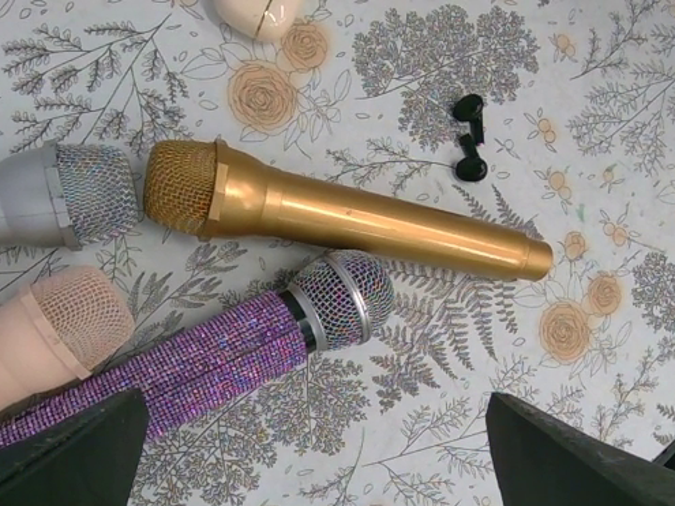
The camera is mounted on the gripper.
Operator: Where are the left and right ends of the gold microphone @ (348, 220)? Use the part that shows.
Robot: (146, 176) and (551, 265)
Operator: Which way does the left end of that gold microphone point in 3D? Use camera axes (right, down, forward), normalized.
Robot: (-0.90, -0.17, -0.40)
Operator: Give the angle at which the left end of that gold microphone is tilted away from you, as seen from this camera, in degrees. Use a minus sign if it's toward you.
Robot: -27
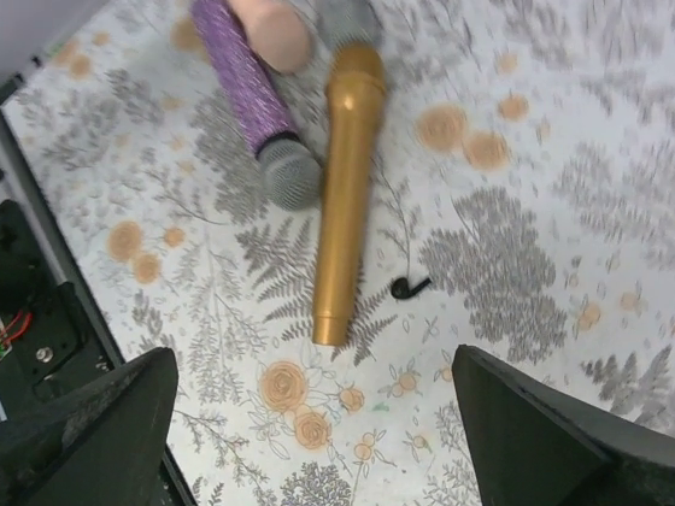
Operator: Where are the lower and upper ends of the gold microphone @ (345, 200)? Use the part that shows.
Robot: (328, 345) and (364, 41)
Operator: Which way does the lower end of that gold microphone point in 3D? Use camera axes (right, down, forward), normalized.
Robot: (-0.11, 0.98, -0.18)
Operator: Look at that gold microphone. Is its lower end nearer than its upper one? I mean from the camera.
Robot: Yes.
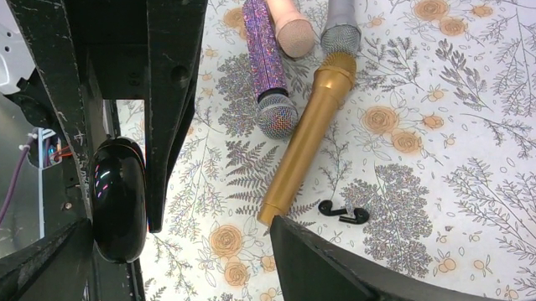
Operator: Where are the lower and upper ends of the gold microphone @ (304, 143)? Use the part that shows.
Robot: (265, 224) and (348, 54)
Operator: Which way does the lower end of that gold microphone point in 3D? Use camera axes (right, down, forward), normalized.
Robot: (-0.42, 0.85, -0.32)
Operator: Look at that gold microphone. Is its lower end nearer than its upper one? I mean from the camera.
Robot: Yes.
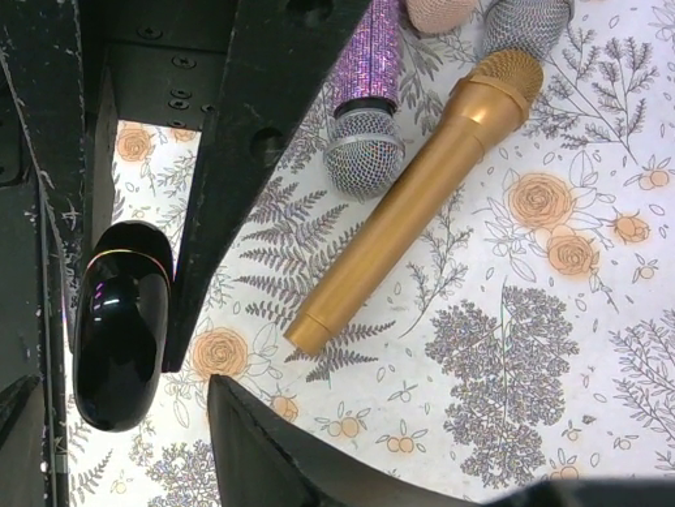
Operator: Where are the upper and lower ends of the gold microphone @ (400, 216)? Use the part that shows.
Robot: (529, 55) and (296, 346)
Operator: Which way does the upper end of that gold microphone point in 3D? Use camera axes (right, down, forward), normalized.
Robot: (0.58, -0.78, 0.23)
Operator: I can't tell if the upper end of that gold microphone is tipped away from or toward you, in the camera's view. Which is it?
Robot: Away.
